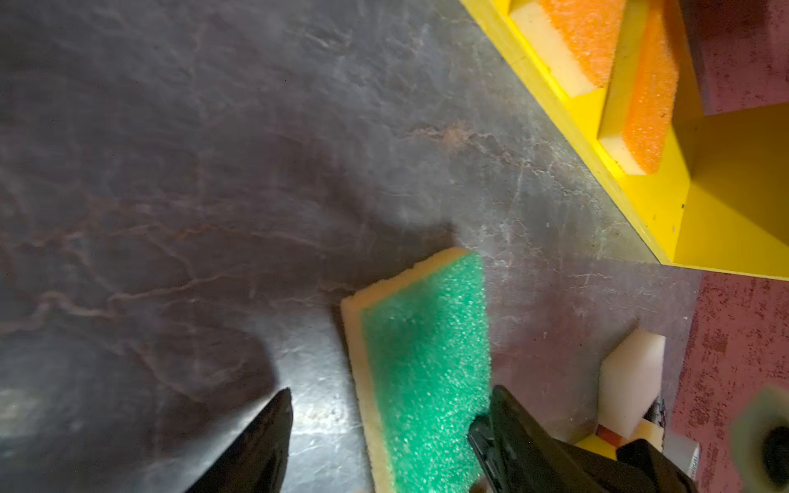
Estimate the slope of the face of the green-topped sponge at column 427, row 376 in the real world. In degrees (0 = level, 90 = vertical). 0 degrees
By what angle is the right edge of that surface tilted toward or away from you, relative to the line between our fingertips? 33 degrees away
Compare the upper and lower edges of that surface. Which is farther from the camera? Lower
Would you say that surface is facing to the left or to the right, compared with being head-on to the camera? Right
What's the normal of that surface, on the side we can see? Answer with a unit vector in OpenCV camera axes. x=0.57, y=0.11, z=-0.82
